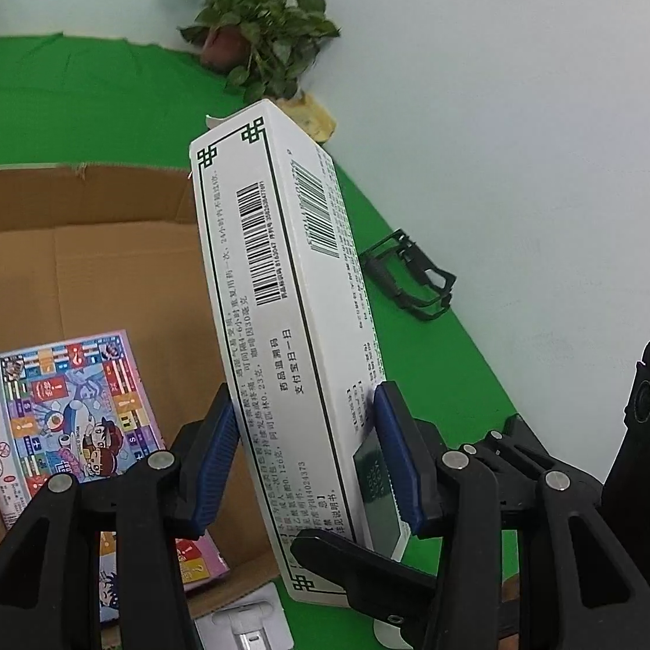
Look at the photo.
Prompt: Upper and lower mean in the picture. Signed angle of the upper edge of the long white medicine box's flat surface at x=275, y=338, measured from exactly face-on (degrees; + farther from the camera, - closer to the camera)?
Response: -5

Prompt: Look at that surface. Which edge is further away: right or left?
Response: left

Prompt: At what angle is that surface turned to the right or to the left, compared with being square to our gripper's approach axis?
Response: 25 degrees left

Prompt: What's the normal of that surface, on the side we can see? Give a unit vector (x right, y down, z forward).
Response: (-0.35, 0.05, -0.94)

